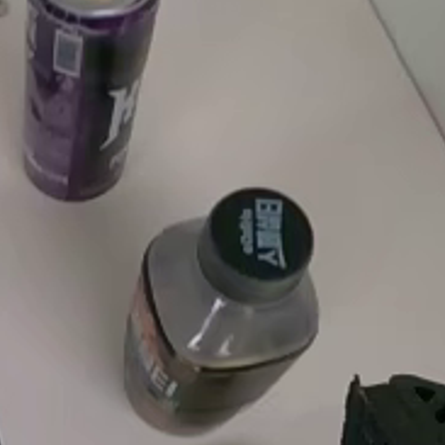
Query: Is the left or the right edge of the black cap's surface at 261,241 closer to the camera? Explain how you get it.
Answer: Normal (right, down, forward): (0.20, -0.47, -0.86)
Result: Left
